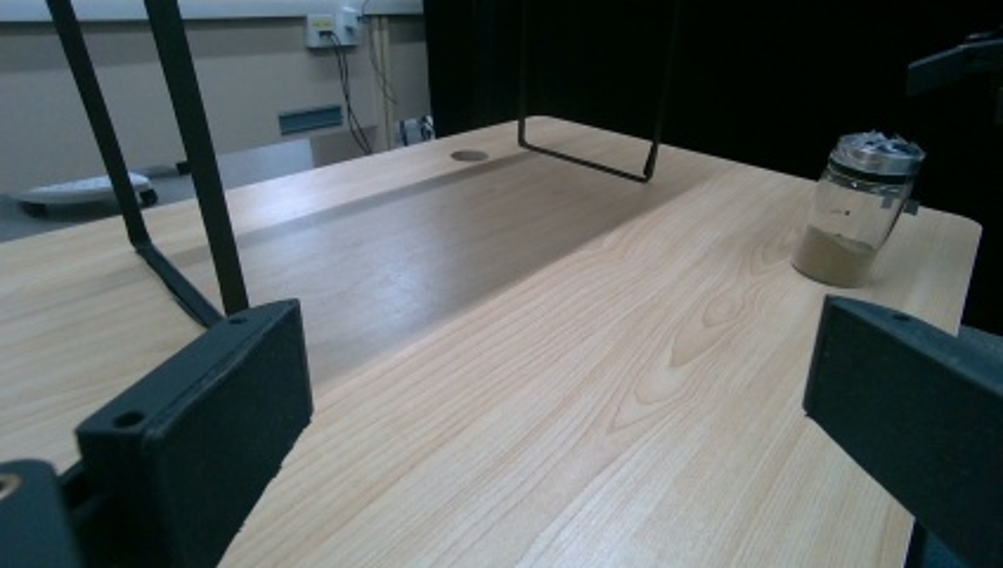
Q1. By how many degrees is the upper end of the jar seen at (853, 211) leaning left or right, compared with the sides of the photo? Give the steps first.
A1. Ends: upper (886, 132); lower (823, 283)
Result: 23 deg right

